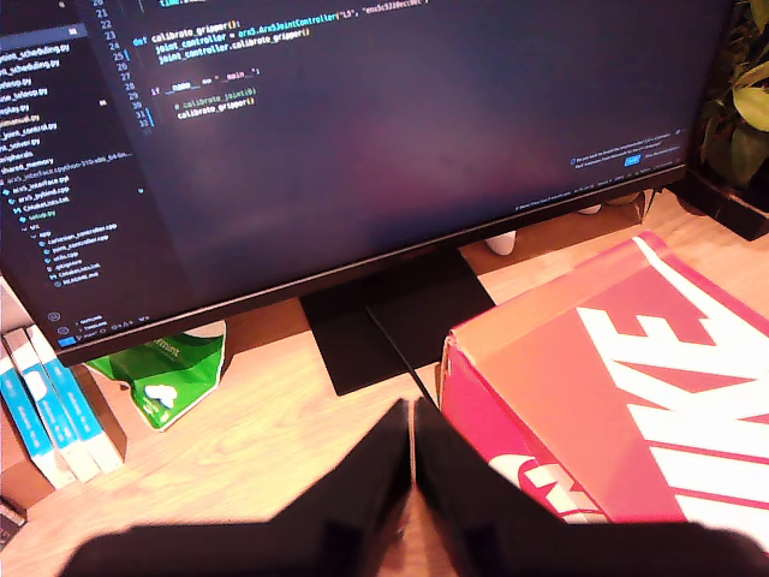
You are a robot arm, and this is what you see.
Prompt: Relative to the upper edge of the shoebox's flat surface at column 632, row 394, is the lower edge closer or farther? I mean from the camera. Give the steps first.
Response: Normal (right, down, forward): x=-0.02, y=-0.68, z=-0.74
Result: closer

